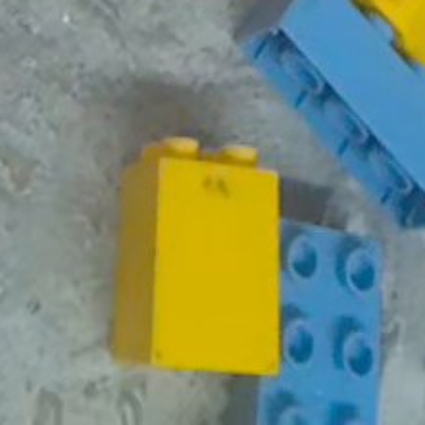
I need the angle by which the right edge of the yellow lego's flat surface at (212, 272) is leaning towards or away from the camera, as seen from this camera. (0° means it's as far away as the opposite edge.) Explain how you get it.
Normal (right, down, forward): [0.35, -0.06, -0.93]
Result: Away from the camera by 21 degrees
